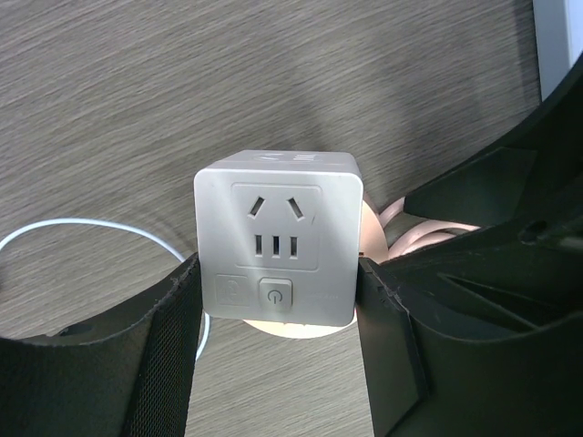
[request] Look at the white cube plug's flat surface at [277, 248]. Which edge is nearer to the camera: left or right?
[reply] Right.
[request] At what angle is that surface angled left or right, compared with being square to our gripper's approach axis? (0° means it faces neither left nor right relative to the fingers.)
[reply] 8° left.
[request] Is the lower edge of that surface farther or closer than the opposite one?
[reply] Farther.
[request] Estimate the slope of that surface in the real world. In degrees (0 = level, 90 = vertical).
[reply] 10°.
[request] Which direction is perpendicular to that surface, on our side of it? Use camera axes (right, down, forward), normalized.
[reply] (-0.10, 0.23, -0.97)
